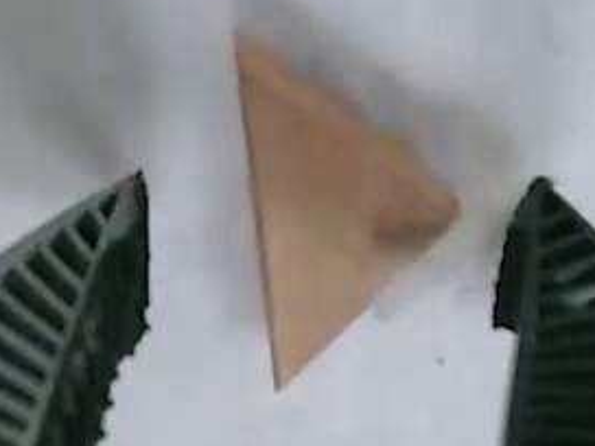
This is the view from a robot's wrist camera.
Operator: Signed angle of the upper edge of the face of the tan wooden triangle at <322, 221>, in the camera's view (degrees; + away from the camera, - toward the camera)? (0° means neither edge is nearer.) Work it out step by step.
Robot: Normal (right, down, forward): [0.13, 0.53, -0.84]
Result: -32
